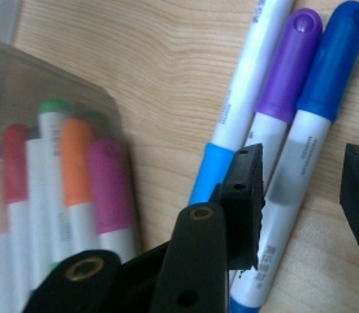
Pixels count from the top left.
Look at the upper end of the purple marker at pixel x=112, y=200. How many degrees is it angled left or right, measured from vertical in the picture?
Left by 7°.
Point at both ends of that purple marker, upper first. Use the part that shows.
x=105, y=139 and x=121, y=262
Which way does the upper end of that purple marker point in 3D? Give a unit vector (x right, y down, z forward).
(-0.16, -0.96, 0.23)
